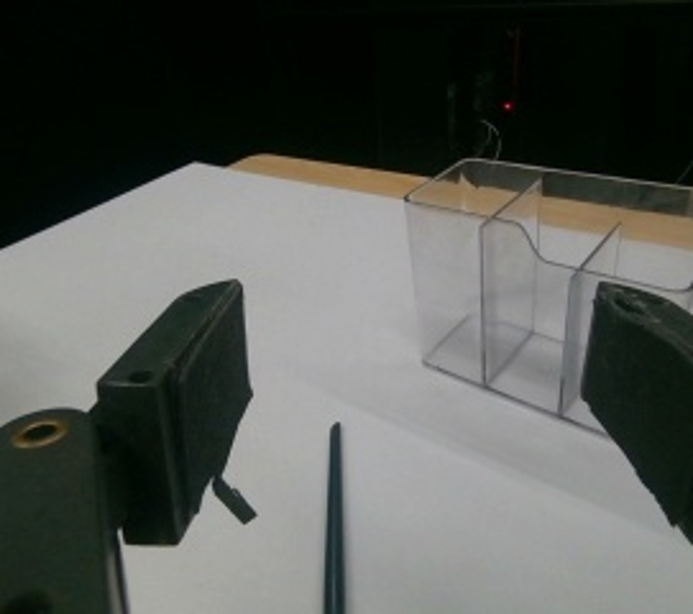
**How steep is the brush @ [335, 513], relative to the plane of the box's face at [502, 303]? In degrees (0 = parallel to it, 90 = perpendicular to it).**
46°

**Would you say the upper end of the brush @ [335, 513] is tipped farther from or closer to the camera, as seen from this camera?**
farther

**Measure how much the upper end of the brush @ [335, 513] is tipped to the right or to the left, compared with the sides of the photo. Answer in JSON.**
{"direction": "none", "degrees": 0}

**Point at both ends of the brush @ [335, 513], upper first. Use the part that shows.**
[335, 423] and [335, 612]

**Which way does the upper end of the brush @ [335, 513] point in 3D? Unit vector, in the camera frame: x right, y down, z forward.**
(-0.01, -0.56, 0.83)

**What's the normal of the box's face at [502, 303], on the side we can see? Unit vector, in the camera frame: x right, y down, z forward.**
(-0.67, 0.51, -0.55)

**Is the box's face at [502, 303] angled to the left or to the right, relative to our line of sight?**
left

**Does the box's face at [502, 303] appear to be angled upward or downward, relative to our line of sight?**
down

